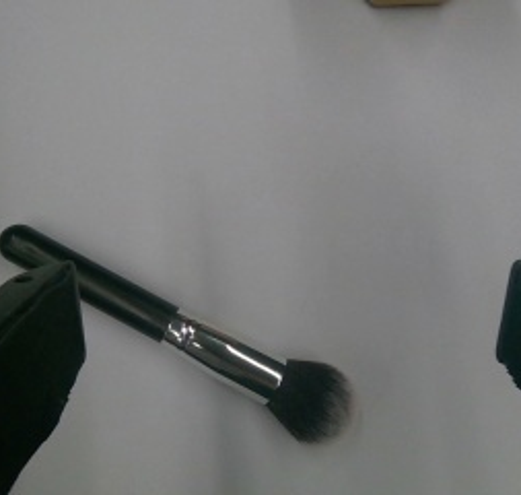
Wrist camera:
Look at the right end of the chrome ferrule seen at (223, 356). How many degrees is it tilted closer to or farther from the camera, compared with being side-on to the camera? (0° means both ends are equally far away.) 0°
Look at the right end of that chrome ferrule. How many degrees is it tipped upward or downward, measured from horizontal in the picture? Down by 31°
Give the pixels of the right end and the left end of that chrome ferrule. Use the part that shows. (277, 389) and (169, 323)
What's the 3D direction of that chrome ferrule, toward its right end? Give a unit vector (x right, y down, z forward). [0.86, 0.50, -0.05]
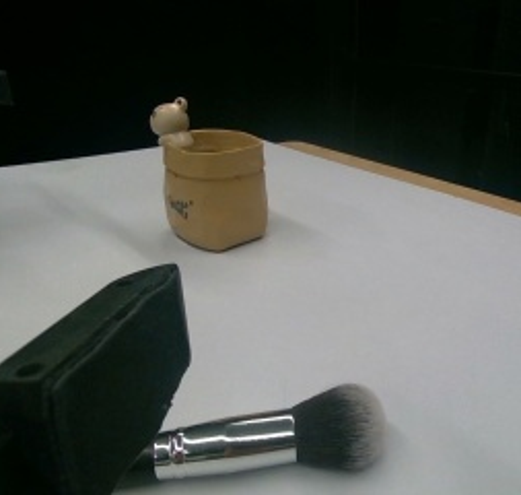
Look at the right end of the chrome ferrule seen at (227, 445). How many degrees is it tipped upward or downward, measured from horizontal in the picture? Up by 9°
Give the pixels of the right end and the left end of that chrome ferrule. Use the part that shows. (294, 434) and (153, 457)
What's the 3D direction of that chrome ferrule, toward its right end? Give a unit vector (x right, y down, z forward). [1.00, -0.09, -0.03]
